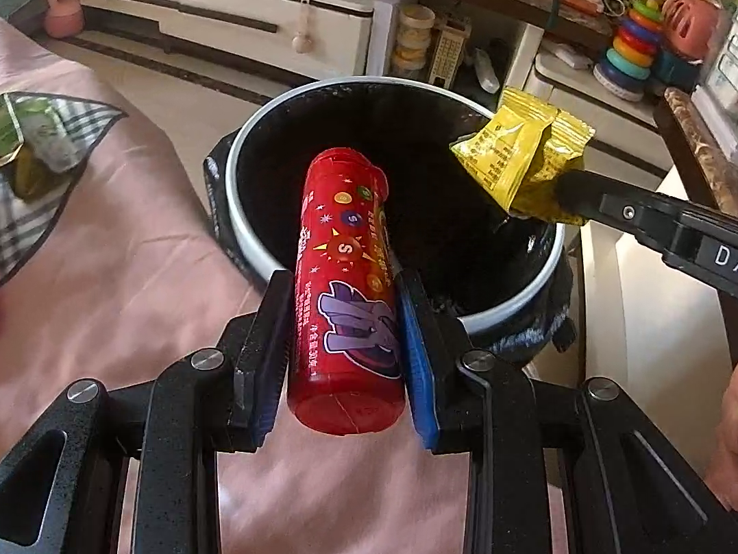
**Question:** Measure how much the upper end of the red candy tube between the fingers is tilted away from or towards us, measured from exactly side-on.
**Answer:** Away from us by 41°

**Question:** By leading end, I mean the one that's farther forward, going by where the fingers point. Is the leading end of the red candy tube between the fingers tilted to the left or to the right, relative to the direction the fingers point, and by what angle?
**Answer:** 0°

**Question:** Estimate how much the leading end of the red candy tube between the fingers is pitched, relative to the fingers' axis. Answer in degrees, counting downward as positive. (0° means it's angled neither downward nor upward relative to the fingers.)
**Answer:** -23

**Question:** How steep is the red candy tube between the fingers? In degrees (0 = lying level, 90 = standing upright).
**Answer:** 8°

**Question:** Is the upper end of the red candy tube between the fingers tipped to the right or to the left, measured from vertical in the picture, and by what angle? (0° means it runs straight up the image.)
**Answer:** To the left by 1°

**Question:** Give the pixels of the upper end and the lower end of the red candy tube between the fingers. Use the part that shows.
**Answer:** (344, 148) and (347, 434)

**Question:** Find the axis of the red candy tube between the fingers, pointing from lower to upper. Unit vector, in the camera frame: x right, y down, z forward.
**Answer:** x=-0.05, y=-0.79, z=0.61

